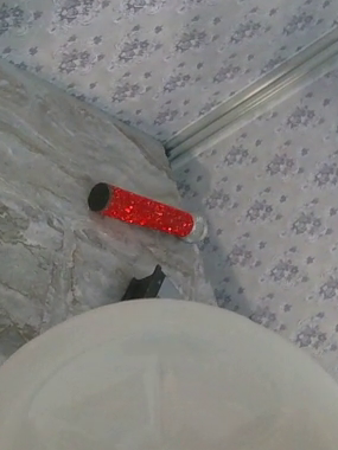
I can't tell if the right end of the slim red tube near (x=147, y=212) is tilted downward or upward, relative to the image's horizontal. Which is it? downward
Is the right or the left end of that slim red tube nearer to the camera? the left end
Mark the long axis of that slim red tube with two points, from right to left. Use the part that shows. (x=205, y=232) and (x=89, y=193)
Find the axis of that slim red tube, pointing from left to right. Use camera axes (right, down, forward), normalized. [0.58, 0.19, 0.79]
